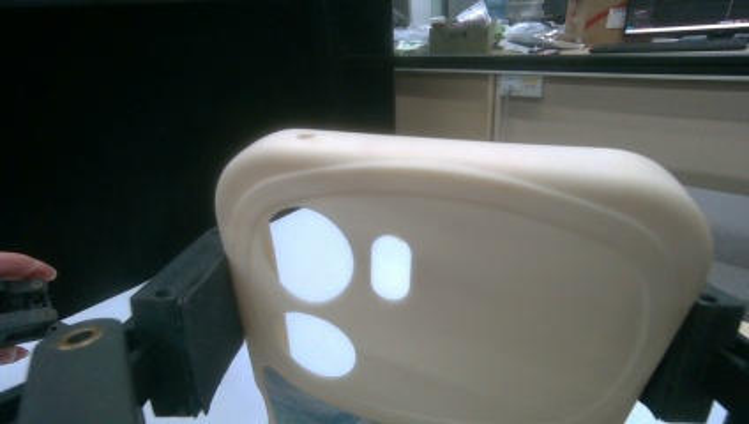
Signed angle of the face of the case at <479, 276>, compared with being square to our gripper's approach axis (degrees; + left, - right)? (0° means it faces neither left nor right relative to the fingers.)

14

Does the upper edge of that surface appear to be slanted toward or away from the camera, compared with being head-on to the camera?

toward the camera

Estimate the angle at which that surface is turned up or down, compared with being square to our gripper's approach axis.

down by 2°

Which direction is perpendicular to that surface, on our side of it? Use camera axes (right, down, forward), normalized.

x=-0.23, y=0.33, z=-0.91

